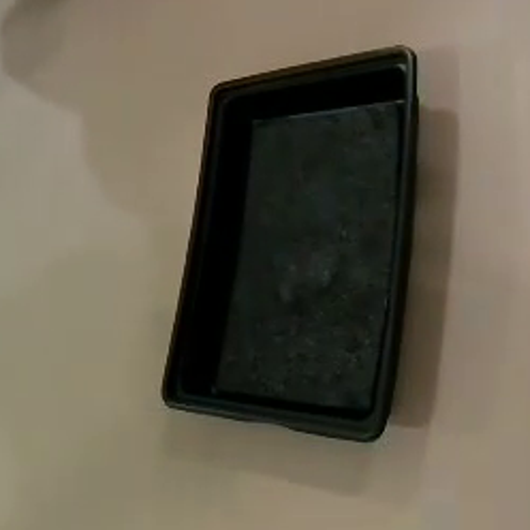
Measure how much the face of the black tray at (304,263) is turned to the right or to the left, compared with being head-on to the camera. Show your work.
Normal (right, down, forward): x=-0.58, y=-0.31, z=-0.75
Result: to the left by 35°
